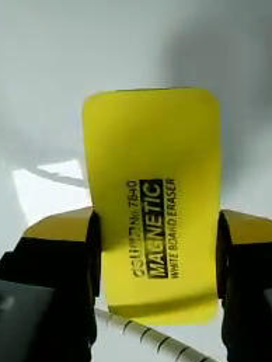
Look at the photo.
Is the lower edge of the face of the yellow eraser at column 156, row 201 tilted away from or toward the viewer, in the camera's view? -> Away from the viewer.
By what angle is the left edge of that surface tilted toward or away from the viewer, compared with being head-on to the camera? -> 2 deg away from the viewer.
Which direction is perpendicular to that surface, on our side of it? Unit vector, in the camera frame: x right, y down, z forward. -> x=-0.10, y=0.25, z=-0.96
